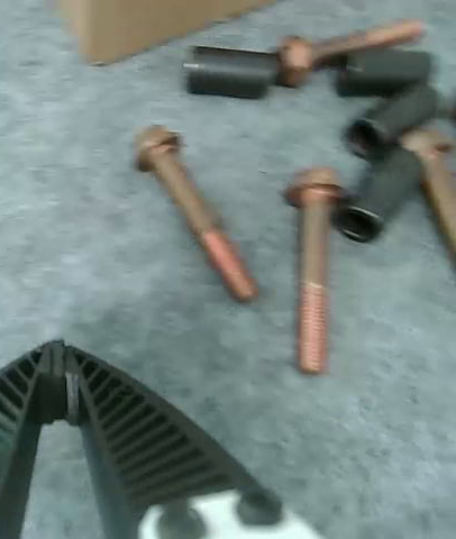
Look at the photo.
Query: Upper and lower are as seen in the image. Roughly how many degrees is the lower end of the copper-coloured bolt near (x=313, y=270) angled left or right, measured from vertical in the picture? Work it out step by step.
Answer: Ends: lower (x=312, y=373); upper (x=315, y=167)
Result: left by 1 degree
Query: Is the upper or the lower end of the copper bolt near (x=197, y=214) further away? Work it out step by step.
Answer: Ends: upper (x=144, y=130); lower (x=251, y=299)
Axis, lower to upper (right, down, forward): x=-0.51, y=-0.84, z=0.18
Result: upper
